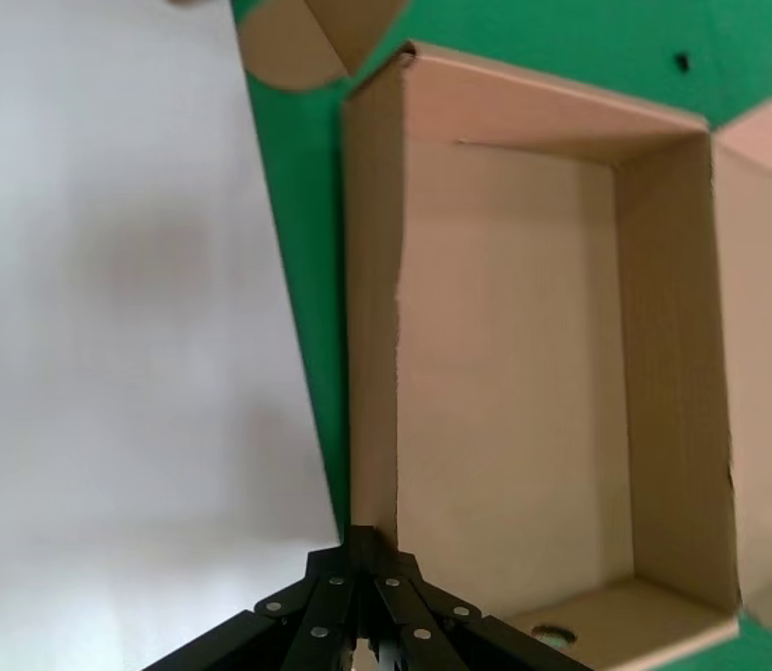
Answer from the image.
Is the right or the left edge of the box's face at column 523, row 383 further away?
right
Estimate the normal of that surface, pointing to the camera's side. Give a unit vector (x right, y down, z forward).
[0.49, -0.04, -0.87]
